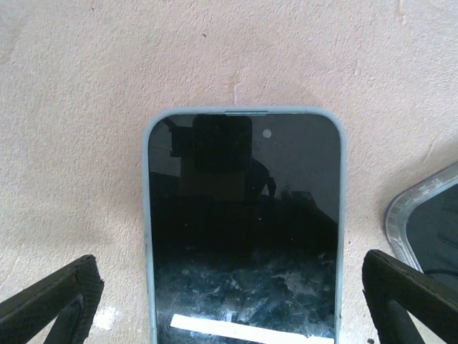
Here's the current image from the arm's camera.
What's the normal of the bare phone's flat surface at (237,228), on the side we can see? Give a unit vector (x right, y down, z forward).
(0.05, 0.11, -0.99)
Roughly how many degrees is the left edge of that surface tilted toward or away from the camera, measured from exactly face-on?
5 degrees toward.
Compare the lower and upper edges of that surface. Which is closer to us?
Upper.
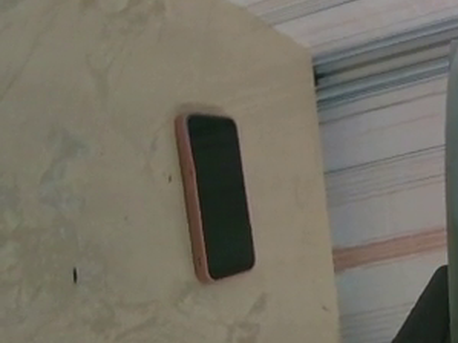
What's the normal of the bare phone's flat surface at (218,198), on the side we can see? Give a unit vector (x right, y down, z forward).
(0.80, -0.18, -0.58)
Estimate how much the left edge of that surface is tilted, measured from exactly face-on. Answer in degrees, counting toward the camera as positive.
53
